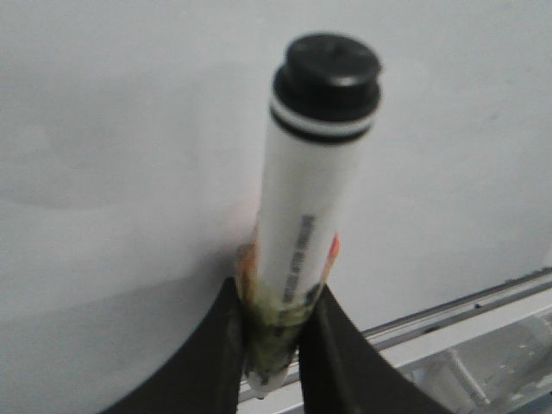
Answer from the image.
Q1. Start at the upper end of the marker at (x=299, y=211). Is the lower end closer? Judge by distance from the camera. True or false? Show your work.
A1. Ends: lower (x=258, y=394); upper (x=339, y=35)
Axis, upper to lower (right, down, forward): [-0.11, 0.66, 0.74]
Result: false

